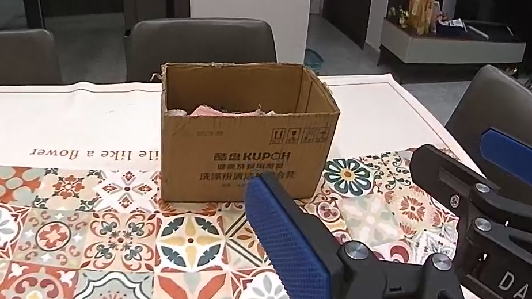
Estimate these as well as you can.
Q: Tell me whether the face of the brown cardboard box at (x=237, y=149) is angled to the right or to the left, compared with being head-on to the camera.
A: right
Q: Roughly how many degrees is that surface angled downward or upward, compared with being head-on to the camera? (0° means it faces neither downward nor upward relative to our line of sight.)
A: down by 40 degrees
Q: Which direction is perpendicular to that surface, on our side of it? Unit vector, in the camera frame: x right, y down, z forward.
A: x=0.20, y=0.63, z=-0.75
